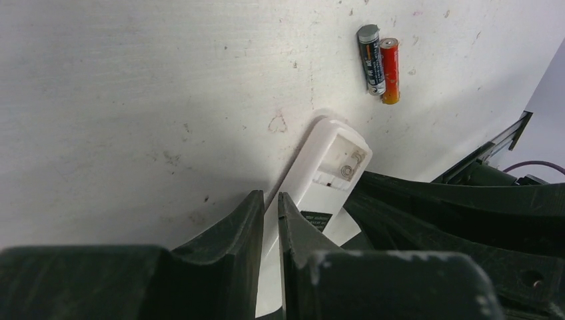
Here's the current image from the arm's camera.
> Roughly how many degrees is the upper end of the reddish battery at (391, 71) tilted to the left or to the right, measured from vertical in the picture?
left by 4 degrees
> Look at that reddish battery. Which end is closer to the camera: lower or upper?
upper
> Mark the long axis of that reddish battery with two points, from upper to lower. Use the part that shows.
(388, 37) and (393, 104)
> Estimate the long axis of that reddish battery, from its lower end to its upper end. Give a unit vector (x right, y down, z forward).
(-0.33, -0.60, -0.73)
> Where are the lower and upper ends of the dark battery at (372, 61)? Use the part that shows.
(377, 95) and (366, 25)
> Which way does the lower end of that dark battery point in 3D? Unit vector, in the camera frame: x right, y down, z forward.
(0.36, 0.55, 0.75)
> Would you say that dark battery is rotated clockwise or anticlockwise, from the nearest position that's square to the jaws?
anticlockwise
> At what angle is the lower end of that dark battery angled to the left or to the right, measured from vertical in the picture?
right by 9 degrees
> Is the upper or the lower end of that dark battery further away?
lower
